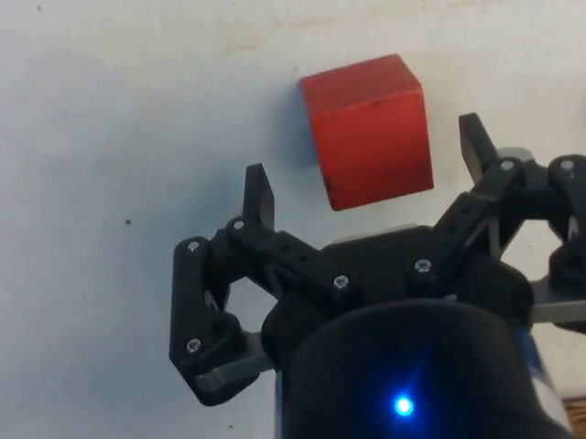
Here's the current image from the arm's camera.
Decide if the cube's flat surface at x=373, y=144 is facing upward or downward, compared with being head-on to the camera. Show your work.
Normal (right, down, forward): (0.03, 0.53, -0.85)
Result: Down

